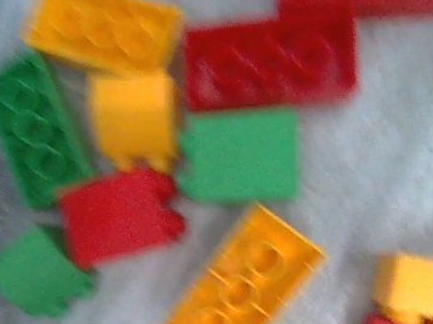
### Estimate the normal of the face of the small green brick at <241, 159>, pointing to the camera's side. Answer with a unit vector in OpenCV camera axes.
(-0.09, -0.15, -0.98)

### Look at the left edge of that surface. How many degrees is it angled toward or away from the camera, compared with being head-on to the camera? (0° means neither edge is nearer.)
away from the camera by 2 deg

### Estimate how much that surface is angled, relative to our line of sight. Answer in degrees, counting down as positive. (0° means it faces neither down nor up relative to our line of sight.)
-9

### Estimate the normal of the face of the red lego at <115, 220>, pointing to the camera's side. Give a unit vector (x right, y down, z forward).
(-0.09, -0.16, -0.98)

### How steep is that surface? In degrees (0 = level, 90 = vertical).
0 deg

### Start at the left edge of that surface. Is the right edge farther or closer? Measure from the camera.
closer

